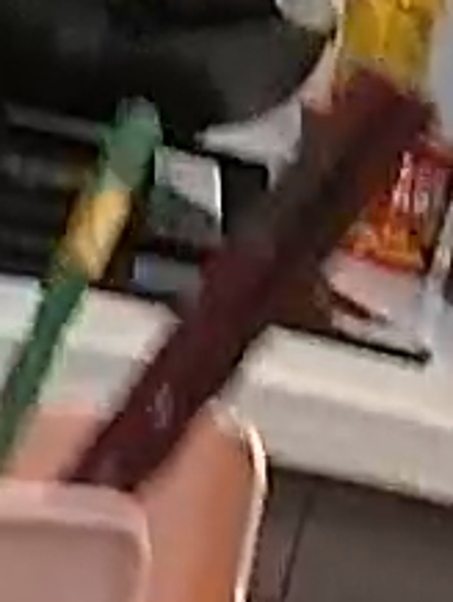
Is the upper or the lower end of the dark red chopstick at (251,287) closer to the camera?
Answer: Upper
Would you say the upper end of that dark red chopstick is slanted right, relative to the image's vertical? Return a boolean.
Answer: True
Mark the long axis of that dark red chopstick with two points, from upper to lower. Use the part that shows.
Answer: (403,80) and (93,496)
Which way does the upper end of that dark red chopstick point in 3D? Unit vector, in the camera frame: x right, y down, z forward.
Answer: (0.60, -0.78, -0.16)
